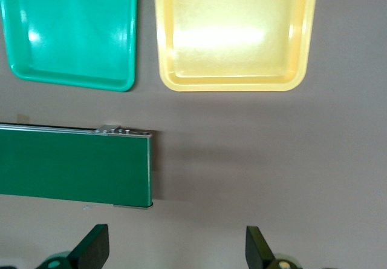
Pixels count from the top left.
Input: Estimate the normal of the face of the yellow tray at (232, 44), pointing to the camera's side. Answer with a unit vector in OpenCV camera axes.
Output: x=-0.09, y=0.28, z=-0.96
